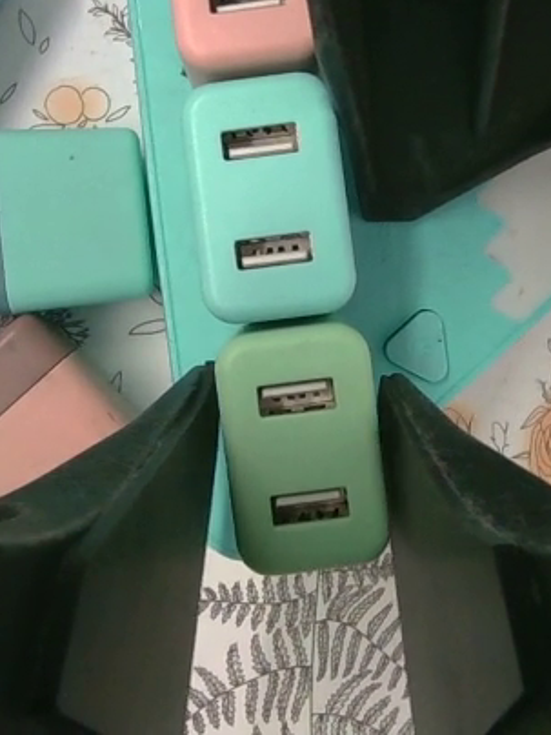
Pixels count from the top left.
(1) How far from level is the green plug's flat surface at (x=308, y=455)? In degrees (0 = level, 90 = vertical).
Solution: 8 deg.
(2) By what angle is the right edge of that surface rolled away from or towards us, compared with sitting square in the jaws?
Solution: Away from us by 4 deg.
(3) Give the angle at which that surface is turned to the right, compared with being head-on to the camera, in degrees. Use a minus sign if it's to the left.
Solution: 4
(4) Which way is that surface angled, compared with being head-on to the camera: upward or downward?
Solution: Downward.
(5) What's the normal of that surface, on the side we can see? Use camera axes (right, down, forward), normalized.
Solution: [0.02, 0.07, -1.00]
